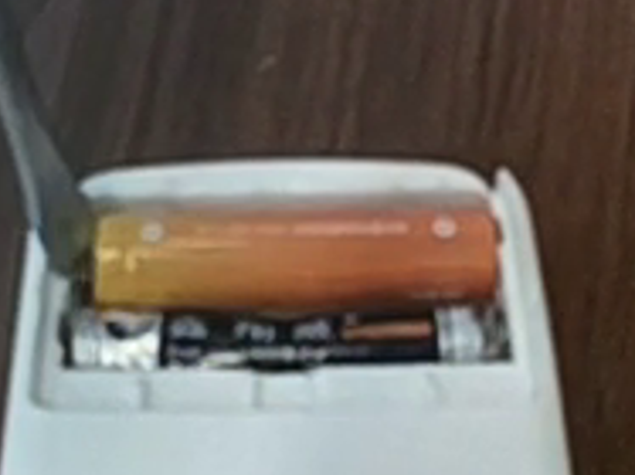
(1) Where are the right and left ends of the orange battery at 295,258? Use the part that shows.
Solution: 498,258 and 92,258
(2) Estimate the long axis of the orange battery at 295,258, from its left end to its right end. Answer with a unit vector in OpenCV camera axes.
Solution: [1.00, 0.00, 0.04]
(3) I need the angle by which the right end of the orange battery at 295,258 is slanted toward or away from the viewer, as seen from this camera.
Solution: 1 degree away
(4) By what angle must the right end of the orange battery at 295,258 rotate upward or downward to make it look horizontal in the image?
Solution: 0 degrees
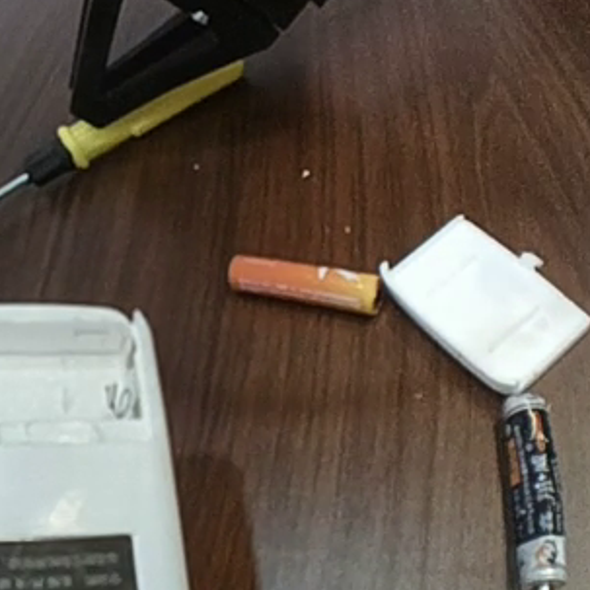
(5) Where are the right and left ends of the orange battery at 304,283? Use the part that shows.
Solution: 380,294 and 228,272
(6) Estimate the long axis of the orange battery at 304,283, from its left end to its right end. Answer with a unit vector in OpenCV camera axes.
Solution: [0.91, 0.14, -0.39]
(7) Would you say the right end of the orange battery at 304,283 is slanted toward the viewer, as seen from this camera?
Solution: Yep
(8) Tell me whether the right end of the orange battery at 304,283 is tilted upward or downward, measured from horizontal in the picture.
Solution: Down
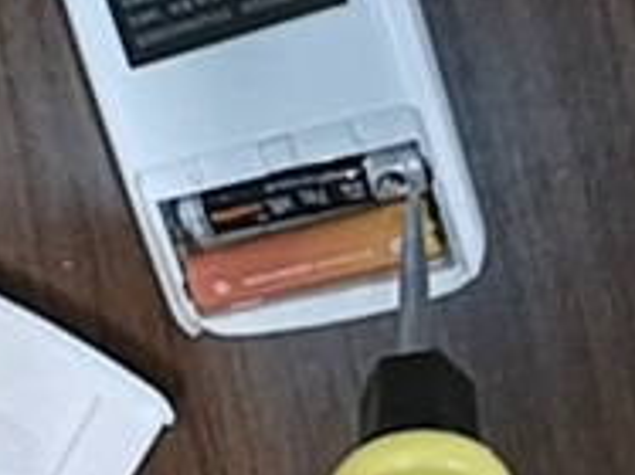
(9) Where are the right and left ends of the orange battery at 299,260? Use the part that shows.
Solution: 410,233 and 189,287
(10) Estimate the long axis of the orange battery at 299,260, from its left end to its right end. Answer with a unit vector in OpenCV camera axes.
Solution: [0.94, -0.24, -0.23]
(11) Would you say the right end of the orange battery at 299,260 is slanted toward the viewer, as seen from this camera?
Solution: Yep
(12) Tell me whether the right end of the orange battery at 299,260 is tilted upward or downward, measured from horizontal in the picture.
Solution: Up
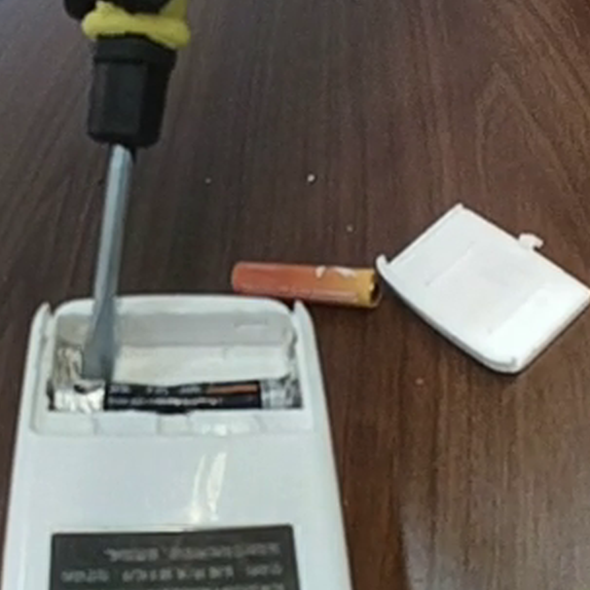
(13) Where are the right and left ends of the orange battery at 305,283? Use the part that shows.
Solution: 379,290 and 232,276
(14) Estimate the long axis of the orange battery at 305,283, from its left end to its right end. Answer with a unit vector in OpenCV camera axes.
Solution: [0.87, 0.09, -0.48]
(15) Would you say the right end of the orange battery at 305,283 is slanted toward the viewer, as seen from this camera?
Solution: Yep
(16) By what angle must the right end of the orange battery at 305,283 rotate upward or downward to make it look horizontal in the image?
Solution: Turn it 5 degrees up
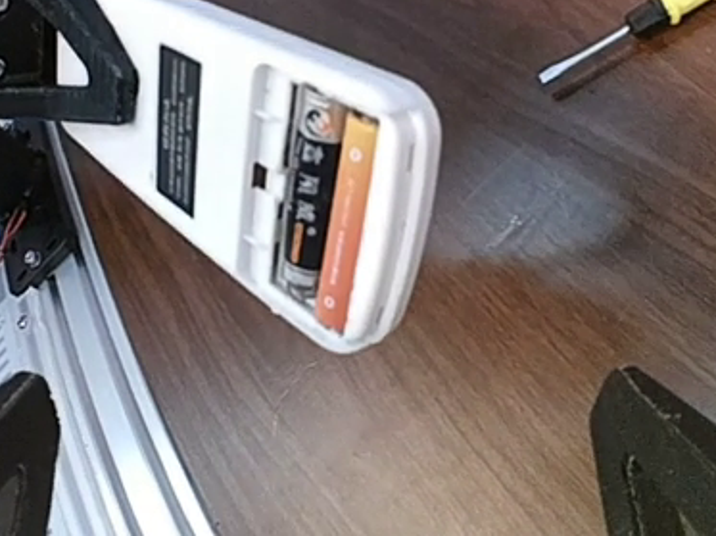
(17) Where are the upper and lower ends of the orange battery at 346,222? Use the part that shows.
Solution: 364,114 and 328,329
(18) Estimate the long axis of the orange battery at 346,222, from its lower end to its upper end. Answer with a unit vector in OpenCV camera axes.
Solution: [0.15, -0.84, -0.52]
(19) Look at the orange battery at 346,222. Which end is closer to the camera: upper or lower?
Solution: Upper
